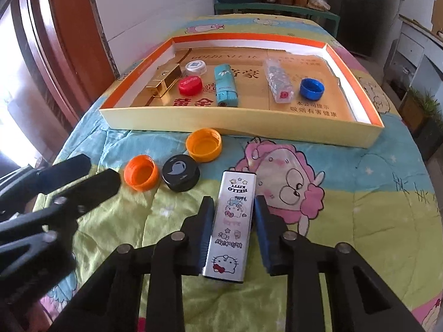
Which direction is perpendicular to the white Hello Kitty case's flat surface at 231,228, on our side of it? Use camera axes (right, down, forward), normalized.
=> [-0.09, -0.49, -0.87]
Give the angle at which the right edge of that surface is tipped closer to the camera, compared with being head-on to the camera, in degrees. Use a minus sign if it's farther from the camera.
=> 3
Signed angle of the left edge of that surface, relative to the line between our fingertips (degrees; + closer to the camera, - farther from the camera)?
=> -2
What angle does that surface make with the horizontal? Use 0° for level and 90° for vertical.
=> 4 degrees.
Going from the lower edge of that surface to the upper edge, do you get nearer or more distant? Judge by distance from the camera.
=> More distant.
